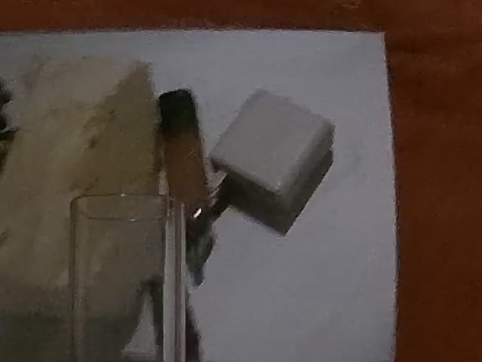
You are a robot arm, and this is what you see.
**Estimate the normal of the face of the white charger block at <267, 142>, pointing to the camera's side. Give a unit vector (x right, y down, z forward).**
(-0.05, -0.48, -0.88)

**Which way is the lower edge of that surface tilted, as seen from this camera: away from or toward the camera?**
toward

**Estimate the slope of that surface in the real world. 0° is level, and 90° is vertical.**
4 degrees

